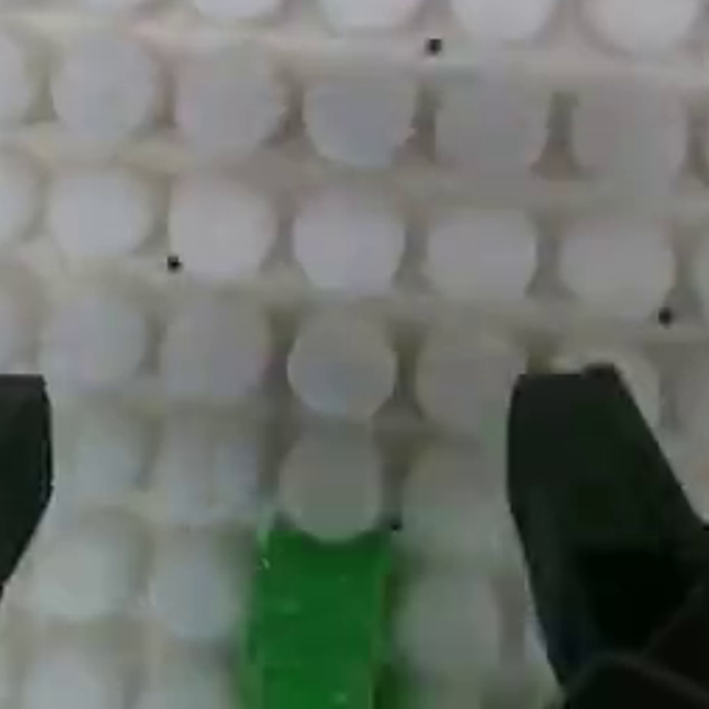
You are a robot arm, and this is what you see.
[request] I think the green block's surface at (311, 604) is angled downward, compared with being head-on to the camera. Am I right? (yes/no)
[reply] No.
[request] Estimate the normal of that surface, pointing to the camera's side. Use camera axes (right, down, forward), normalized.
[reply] (0.02, -0.83, -0.55)
